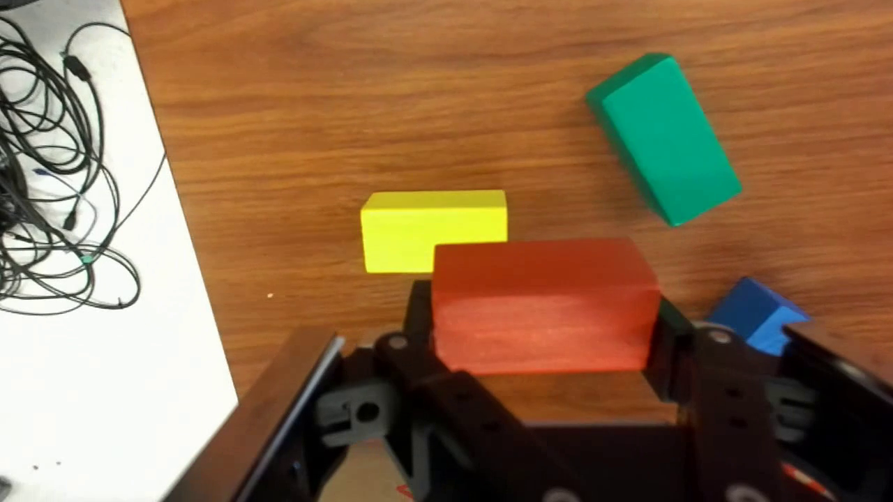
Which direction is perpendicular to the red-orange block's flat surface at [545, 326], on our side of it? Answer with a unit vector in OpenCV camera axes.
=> (0.03, 0.42, -0.91)
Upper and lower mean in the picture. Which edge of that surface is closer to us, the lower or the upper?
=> Upper.
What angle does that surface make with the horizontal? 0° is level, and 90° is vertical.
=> 8°.
